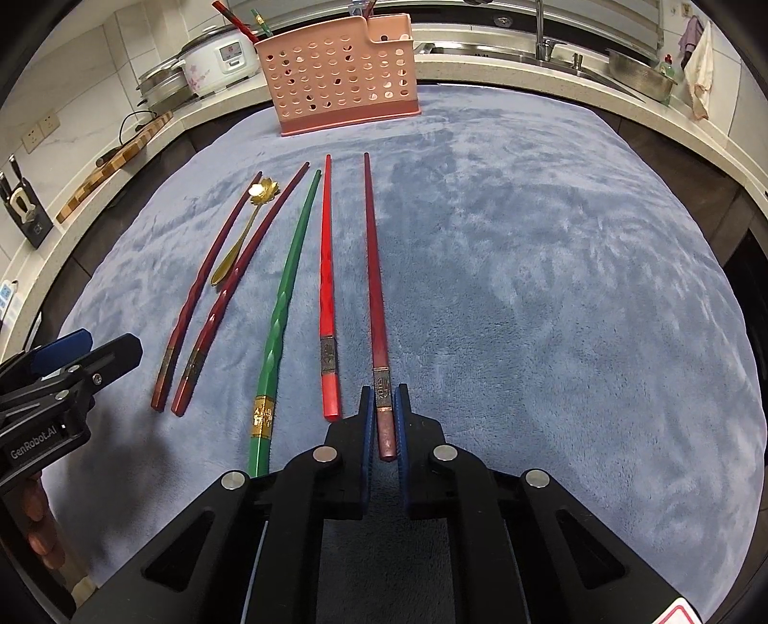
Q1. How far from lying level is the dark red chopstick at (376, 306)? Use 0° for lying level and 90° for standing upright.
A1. 0 degrees

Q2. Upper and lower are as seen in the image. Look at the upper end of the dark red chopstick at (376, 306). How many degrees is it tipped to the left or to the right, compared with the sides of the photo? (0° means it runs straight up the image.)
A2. left by 4 degrees

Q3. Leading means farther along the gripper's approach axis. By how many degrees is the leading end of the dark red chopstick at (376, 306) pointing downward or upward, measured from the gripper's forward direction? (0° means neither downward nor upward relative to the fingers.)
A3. up by 43 degrees

